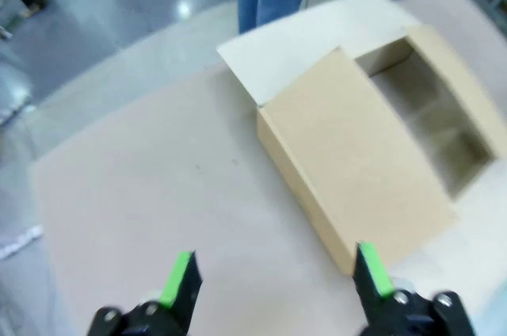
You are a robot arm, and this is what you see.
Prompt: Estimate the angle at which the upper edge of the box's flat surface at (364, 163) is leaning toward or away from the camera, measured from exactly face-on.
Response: 0 degrees

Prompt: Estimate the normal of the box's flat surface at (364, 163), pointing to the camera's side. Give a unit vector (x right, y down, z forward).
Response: [-0.46, 0.01, -0.89]

